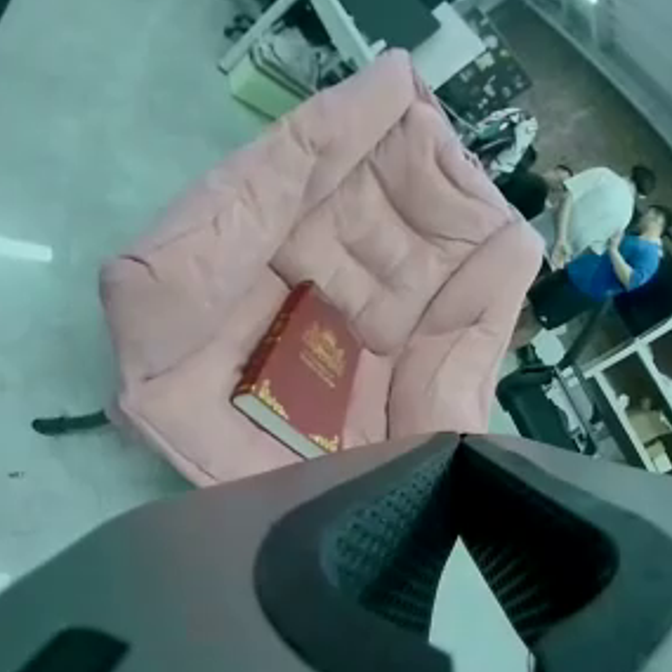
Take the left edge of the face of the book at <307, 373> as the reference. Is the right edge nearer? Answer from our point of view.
no
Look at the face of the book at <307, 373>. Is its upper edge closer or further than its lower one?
further
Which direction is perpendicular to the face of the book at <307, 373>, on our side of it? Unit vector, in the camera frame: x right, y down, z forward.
x=0.75, y=-0.35, z=-0.57
